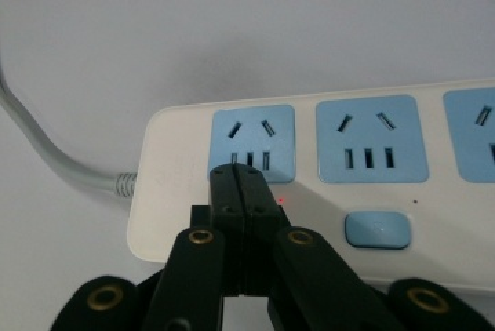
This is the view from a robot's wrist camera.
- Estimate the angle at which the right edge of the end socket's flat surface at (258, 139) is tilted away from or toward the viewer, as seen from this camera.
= 9° toward
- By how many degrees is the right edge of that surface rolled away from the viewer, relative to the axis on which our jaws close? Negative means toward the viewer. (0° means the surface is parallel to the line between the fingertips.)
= -18
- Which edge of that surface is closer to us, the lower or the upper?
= Lower
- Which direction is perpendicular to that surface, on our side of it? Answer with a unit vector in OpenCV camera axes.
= x=-0.17, y=-0.37, z=-0.91
